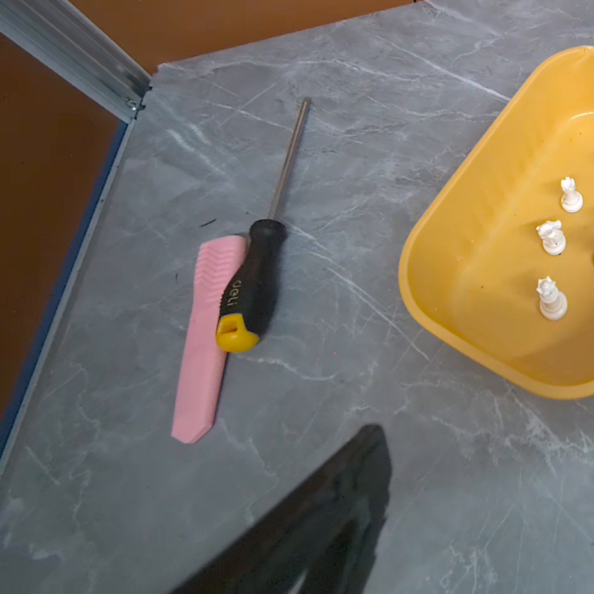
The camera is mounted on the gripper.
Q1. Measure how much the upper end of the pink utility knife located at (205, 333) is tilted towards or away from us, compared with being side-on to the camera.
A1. 22 deg away

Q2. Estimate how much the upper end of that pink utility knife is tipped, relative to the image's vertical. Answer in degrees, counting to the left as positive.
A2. -8

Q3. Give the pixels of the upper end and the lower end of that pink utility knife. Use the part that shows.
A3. (218, 234) and (189, 443)

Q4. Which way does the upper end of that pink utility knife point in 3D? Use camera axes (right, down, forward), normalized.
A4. [-0.01, -0.91, 0.42]

